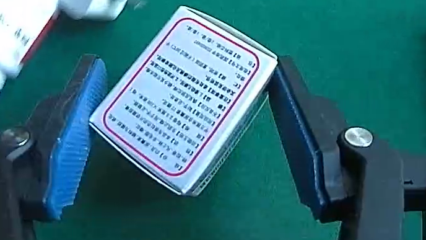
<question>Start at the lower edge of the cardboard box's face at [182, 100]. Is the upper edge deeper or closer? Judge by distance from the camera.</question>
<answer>Deeper</answer>
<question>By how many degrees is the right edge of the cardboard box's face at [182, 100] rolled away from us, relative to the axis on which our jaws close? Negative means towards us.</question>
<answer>-6</answer>
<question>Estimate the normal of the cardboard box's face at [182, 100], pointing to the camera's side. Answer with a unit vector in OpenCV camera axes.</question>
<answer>x=-0.04, y=-0.22, z=-0.98</answer>
